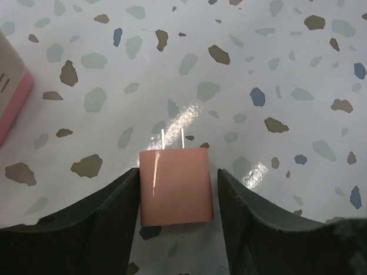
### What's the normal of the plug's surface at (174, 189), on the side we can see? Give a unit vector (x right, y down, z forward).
[0.05, -0.24, -0.97]

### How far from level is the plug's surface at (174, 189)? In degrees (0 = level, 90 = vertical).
2°

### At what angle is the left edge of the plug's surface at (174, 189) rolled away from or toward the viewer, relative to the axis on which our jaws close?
Toward by 4°

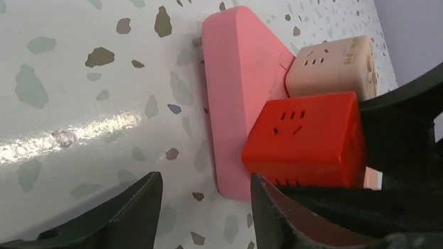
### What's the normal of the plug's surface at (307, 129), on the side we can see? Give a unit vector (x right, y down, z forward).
[-0.45, -0.71, -0.54]

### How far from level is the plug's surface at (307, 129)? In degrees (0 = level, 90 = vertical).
78°

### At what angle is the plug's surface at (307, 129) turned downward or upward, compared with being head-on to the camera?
Up by 47°

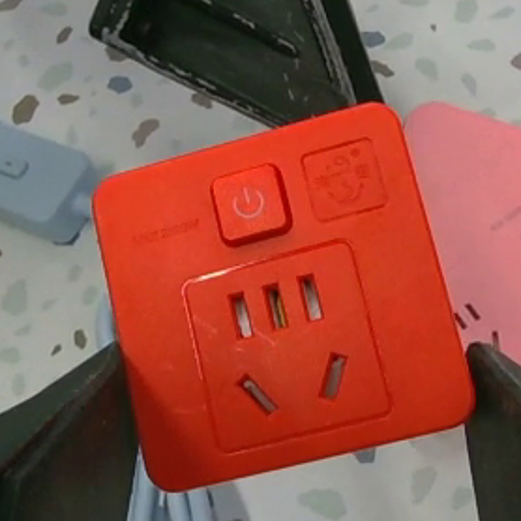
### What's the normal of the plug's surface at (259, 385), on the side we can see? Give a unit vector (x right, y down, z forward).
[-0.14, -0.14, -0.98]

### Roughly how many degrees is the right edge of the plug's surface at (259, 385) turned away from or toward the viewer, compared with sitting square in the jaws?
Toward by 4°

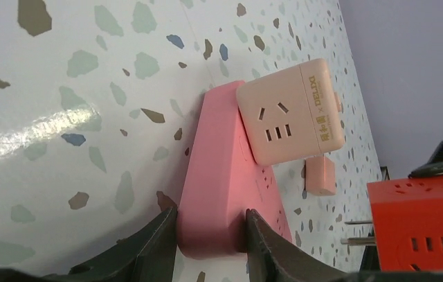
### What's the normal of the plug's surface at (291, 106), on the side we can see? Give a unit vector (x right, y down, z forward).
[-0.30, 0.18, -0.94]

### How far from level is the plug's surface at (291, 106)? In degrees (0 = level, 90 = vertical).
70°

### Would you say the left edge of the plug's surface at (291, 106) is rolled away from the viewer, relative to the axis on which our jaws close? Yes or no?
Yes

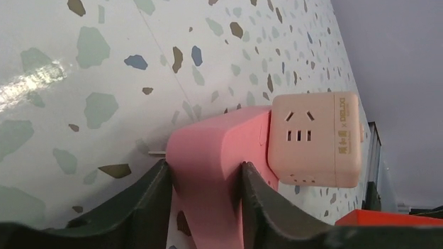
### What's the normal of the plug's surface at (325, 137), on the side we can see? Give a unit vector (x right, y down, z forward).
[-0.35, -0.39, -0.85]

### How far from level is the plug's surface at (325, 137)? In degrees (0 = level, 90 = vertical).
72°

